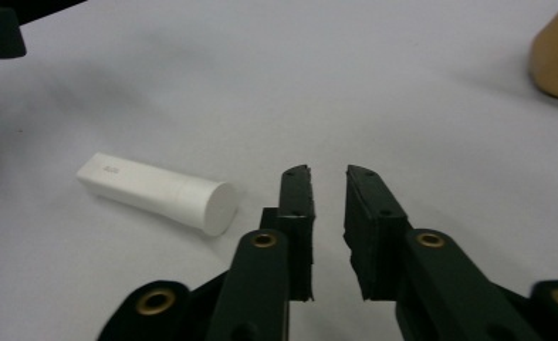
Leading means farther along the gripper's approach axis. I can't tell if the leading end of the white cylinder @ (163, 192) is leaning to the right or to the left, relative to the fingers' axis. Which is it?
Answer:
left
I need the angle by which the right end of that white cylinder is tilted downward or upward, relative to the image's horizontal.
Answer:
16 deg down
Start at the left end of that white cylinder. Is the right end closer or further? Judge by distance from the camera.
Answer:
closer
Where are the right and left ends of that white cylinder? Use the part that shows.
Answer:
(234, 213) and (79, 168)
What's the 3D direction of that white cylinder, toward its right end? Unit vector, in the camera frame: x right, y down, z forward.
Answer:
(0.89, 0.20, -0.41)
